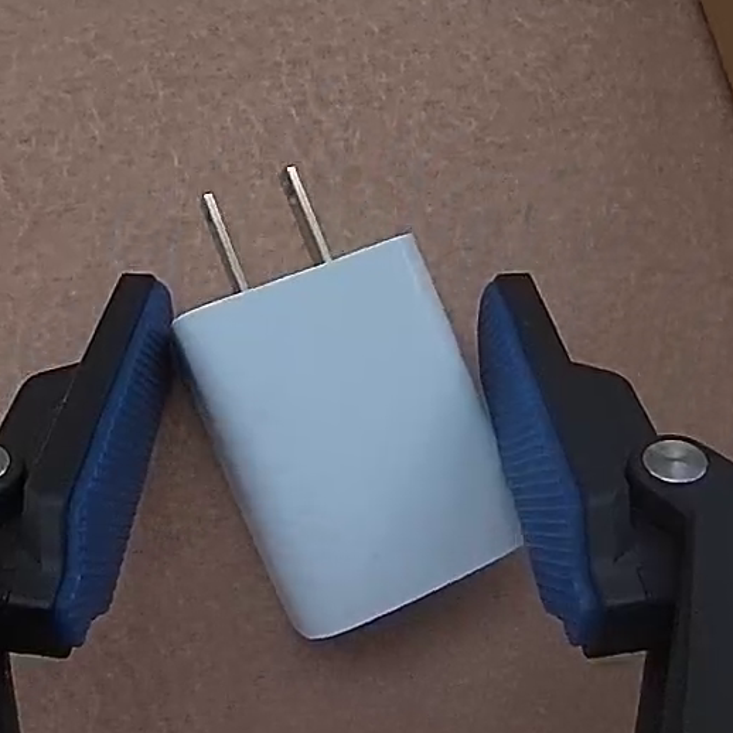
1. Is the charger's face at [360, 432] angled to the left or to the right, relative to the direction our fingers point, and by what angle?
5° right
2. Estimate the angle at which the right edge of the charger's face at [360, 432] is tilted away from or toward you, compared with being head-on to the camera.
7° away
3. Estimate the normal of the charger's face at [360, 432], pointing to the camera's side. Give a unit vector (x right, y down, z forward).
(0.12, -0.08, -0.99)
